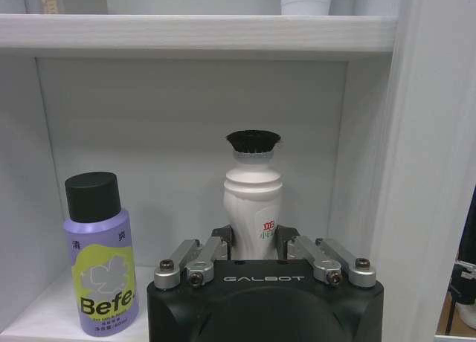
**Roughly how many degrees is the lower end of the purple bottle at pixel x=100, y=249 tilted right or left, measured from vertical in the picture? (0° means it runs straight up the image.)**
right by 5 deg

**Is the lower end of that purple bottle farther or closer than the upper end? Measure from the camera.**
farther

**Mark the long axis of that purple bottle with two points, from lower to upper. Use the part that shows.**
x=107, y=335 and x=94, y=172

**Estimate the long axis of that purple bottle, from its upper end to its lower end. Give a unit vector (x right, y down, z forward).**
x=0.00, y=0.99, z=0.16

